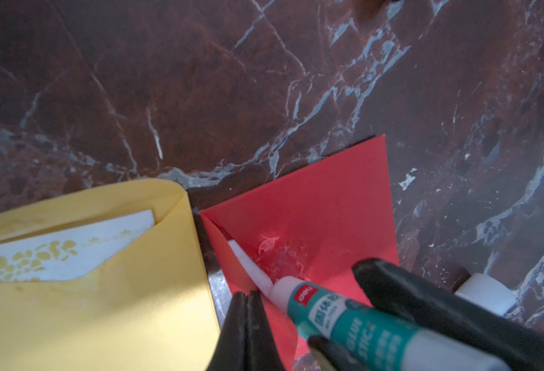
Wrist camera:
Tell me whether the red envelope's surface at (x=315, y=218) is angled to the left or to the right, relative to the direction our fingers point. To the right
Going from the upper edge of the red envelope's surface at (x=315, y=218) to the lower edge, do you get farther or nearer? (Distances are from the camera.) Farther
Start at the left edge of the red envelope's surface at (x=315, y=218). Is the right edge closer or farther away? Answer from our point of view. Farther away
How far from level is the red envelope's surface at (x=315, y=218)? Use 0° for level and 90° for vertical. 1°
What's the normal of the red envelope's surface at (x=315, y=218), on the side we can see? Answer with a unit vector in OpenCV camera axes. (0.36, 0.17, -0.92)
